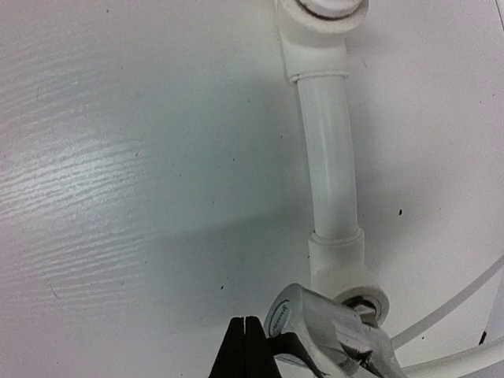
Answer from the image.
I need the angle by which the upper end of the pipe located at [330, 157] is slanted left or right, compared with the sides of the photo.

Left by 7°

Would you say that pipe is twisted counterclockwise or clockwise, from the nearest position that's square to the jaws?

Counterclockwise

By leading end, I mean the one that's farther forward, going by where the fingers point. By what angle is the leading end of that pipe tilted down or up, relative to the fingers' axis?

Up by 75°

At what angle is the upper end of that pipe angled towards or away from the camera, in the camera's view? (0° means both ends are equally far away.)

Towards by 8°

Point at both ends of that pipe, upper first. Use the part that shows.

[318, 76] and [337, 239]

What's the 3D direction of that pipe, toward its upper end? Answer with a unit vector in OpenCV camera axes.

[-0.16, -0.97, -0.20]

